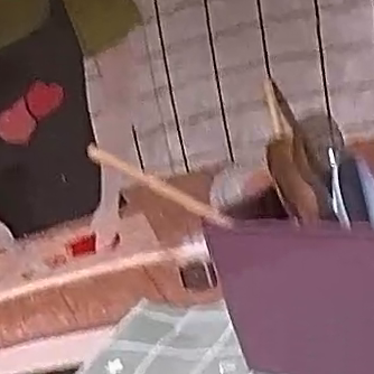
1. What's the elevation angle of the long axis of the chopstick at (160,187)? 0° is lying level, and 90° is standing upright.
44 degrees
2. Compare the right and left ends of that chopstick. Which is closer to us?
the right end
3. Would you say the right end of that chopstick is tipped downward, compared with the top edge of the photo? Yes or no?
yes
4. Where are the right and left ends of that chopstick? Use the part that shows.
(234,228) and (86,148)
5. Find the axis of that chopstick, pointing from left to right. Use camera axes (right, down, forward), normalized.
(0.85, 0.51, -0.14)
